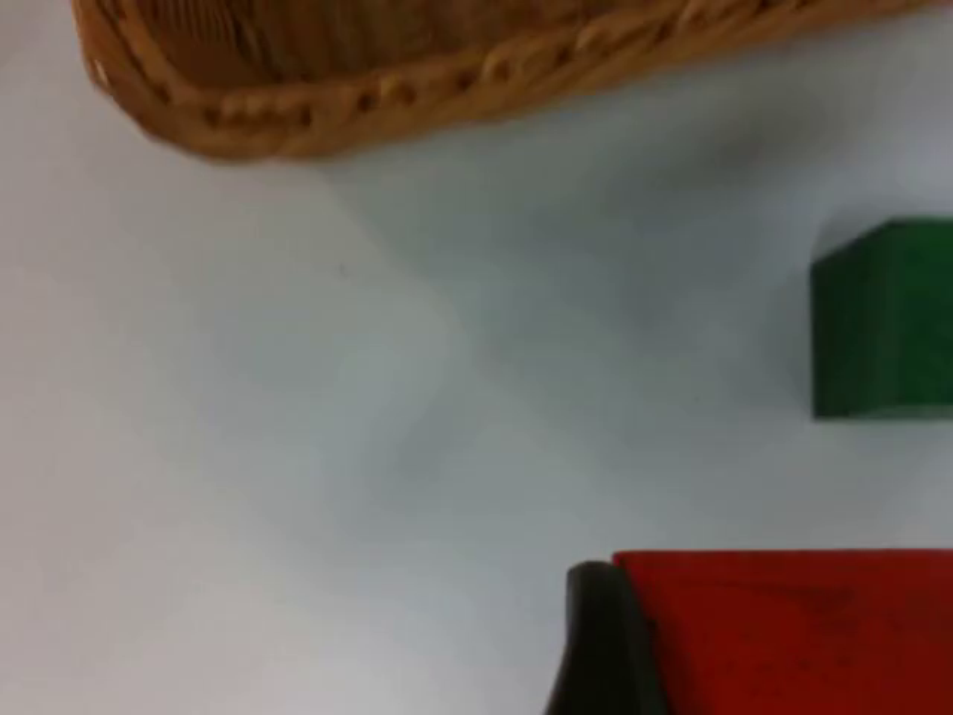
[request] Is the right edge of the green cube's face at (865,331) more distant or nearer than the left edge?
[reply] nearer
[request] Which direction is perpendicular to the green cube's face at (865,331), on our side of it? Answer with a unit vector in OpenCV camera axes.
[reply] x=-1.00, y=0.01, z=-0.08
